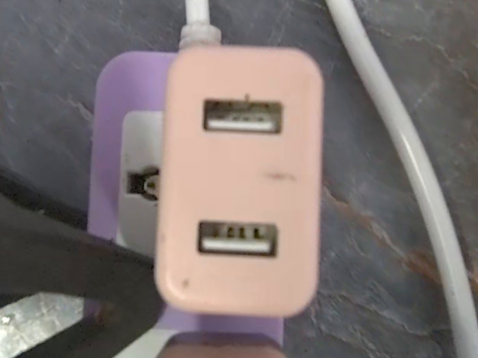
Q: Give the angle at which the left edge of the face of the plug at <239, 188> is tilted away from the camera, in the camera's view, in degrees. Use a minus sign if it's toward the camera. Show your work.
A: Normal (right, down, forward): x=0.03, y=-0.05, z=-1.00
Result: -2
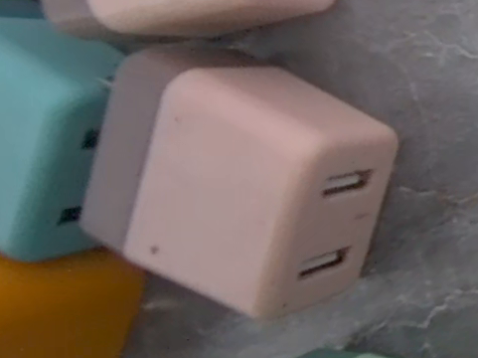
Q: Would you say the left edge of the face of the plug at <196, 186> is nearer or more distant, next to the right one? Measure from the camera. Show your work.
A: Normal (right, down, forward): x=-0.73, y=0.13, z=-0.67
Result: more distant
